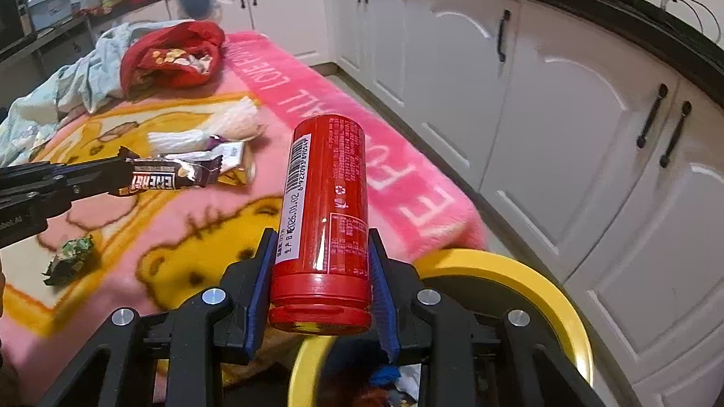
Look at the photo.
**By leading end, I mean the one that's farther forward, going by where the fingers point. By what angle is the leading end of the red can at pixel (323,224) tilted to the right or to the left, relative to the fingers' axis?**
Right by 5 deg.

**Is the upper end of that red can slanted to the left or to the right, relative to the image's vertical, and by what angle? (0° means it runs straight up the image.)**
Right by 4 deg.

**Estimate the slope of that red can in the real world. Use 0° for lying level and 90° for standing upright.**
11 deg.

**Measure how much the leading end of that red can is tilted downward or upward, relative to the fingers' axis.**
Up by 36 deg.

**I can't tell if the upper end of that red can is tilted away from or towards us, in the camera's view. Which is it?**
Away.

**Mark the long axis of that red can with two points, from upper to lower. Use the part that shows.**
(332,114) and (315,334)

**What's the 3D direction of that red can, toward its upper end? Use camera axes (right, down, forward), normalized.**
[-0.01, -0.85, 0.53]

